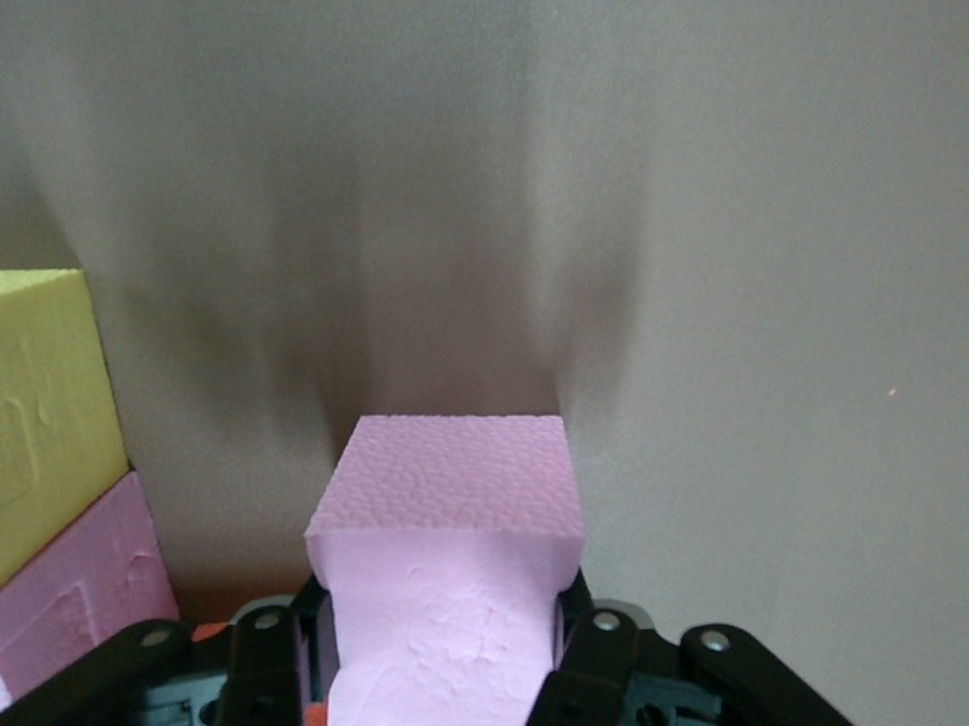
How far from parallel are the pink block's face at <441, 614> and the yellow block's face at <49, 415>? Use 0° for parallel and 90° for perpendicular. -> 89°
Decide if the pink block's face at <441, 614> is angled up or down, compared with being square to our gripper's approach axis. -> Down
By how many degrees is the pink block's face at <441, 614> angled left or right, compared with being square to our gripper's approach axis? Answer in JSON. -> {"direction": "right", "degrees": 1}
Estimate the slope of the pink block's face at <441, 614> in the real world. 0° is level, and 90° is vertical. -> 4°
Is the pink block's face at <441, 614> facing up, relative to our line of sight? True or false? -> False
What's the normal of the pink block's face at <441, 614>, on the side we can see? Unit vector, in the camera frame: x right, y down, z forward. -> (0.02, 0.39, -0.92)
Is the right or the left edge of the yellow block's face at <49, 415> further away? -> The right edge
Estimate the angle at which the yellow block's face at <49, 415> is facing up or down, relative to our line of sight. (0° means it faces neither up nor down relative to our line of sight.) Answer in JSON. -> {"direction": "up", "degrees": 1}
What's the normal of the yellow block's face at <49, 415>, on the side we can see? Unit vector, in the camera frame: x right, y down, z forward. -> (1.00, -0.03, -0.01)
